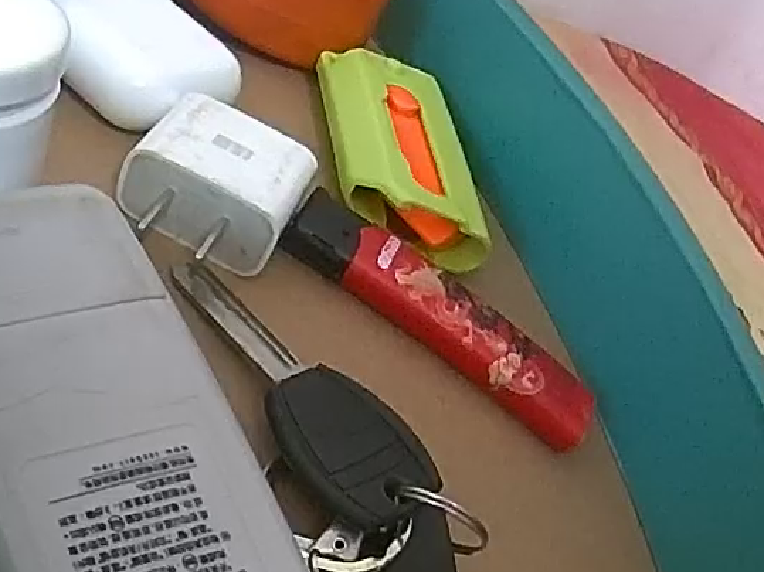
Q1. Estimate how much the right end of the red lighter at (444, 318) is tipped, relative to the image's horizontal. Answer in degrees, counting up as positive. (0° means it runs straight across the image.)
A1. -36

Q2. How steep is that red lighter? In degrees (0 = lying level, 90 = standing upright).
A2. 2°

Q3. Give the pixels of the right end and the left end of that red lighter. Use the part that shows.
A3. (587, 430) and (292, 218)

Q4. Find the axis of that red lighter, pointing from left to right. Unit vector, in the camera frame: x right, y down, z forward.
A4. x=0.84, y=0.53, z=0.06

